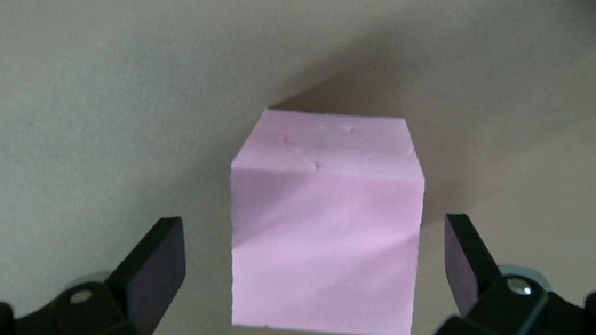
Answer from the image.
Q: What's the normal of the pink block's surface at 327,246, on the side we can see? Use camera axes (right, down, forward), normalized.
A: x=-0.14, y=0.40, z=-0.91
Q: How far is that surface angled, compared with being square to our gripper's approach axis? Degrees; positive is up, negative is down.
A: -4
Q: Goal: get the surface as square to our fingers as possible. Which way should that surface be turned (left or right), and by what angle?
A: turn it 3 deg right
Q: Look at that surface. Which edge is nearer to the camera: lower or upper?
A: the upper edge
